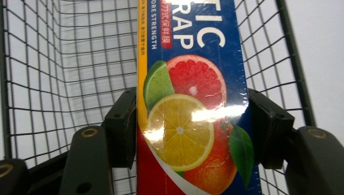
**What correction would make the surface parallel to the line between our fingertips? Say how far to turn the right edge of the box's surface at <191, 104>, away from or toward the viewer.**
turn it toward the viewer by 1°

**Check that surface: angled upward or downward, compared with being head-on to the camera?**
up

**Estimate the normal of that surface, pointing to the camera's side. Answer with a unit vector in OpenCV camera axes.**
[0.01, -0.22, -0.98]

